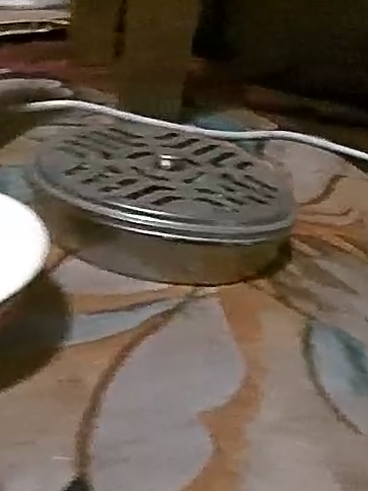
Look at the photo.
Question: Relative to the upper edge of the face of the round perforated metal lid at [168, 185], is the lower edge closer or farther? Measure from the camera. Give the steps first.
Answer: Normal (right, down, forward): (0.20, -0.84, -0.50)
Result: Closer

